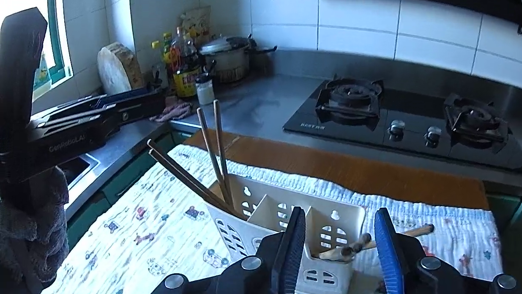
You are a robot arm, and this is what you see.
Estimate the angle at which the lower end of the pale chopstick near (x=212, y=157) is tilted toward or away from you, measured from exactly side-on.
8° away from me
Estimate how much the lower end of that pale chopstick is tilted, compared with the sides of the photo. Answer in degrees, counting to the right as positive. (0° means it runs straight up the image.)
17
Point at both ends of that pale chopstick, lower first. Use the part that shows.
(x=229, y=206) and (x=199, y=107)
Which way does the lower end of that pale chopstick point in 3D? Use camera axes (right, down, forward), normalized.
[0.27, 0.95, 0.15]
